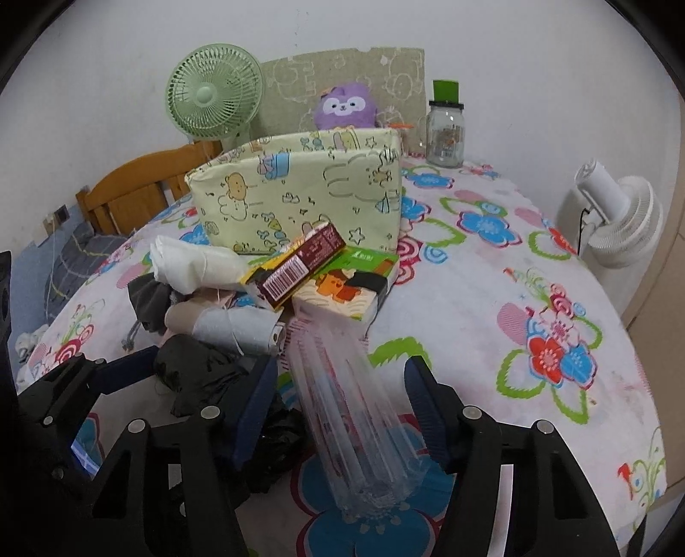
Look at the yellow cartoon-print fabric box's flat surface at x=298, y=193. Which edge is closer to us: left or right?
right
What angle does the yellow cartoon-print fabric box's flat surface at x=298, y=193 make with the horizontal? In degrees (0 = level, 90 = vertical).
90 degrees
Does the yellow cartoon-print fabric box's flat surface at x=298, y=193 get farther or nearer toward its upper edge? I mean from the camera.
nearer
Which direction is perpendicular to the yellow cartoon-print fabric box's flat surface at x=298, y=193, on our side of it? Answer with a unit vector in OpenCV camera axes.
[-0.15, 0.62, -0.77]
